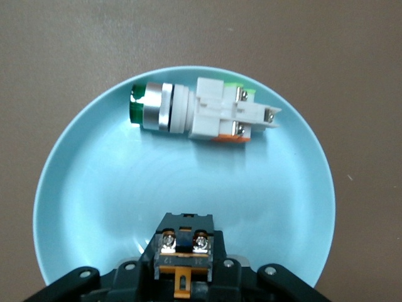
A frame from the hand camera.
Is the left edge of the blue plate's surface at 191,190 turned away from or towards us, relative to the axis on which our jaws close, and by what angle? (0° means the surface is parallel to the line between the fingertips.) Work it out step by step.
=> Normal (right, down, forward): x=0.13, y=0.00, z=-0.99
Line between the fingertips: x=1.00, y=-0.02, z=-0.01
Result: 8° towards.
